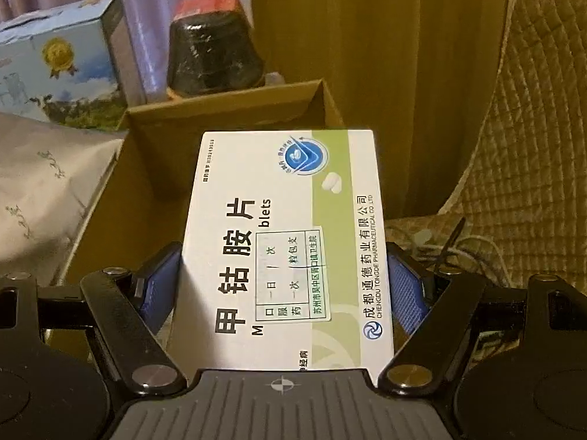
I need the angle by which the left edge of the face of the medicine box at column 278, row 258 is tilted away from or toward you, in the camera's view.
Away by 4°

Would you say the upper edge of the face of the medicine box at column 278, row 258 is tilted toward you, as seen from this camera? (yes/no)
No

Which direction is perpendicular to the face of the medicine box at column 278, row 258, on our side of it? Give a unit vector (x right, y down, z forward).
[-0.03, -0.48, -0.88]

